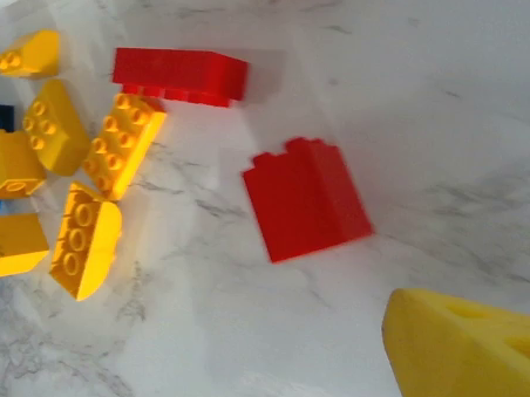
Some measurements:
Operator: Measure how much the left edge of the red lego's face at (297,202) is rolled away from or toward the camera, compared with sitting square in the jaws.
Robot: 41° away from the camera
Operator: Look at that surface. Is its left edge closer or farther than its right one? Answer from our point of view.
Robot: farther
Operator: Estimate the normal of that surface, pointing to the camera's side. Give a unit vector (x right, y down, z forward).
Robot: x=-0.48, y=0.04, z=-0.88
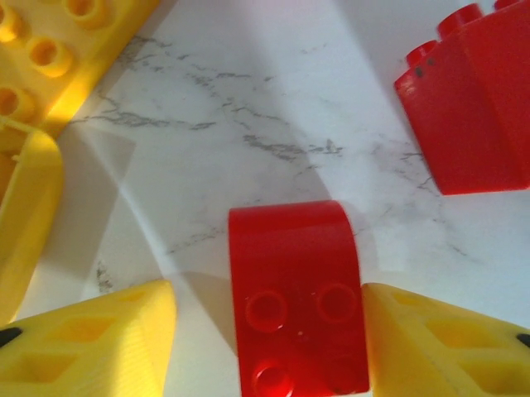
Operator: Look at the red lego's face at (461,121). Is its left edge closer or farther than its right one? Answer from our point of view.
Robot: farther
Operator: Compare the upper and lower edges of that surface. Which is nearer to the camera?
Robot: the upper edge
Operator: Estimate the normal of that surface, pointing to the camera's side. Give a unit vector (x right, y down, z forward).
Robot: x=-0.92, y=0.39, z=-0.08
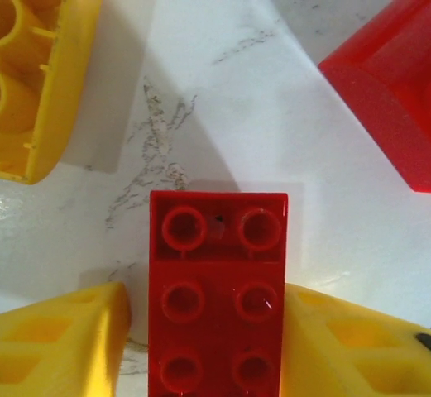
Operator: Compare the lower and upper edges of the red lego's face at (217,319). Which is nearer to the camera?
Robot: the upper edge
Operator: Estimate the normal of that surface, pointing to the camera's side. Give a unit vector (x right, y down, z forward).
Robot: x=0.05, y=0.09, z=-0.99
